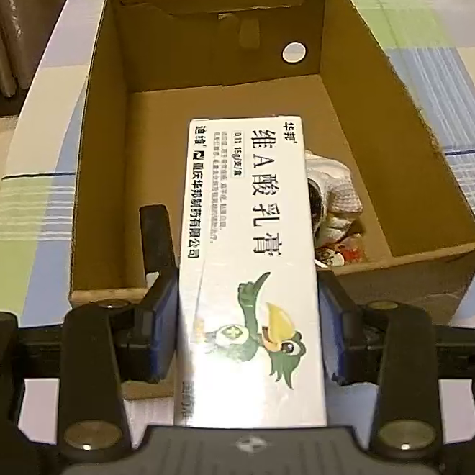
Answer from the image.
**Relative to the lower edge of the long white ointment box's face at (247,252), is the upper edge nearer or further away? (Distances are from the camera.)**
Further away.

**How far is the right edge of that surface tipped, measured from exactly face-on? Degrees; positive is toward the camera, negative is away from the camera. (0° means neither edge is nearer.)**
3

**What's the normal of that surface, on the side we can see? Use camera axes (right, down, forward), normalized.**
(-0.06, -0.49, -0.87)

